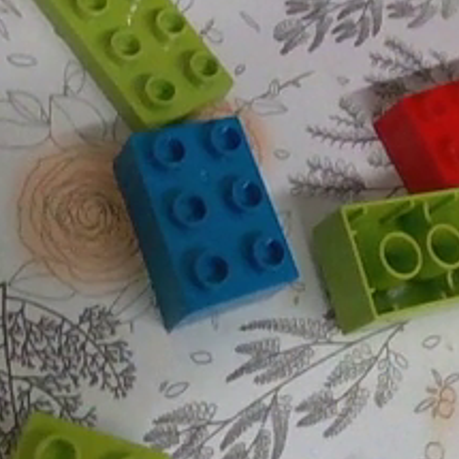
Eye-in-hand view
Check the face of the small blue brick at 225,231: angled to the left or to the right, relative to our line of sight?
To the right.
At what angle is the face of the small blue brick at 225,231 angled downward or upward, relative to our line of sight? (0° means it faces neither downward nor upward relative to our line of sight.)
Upward by 19°.
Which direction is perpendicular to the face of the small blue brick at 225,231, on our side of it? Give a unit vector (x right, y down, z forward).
(0.30, -0.32, -0.90)
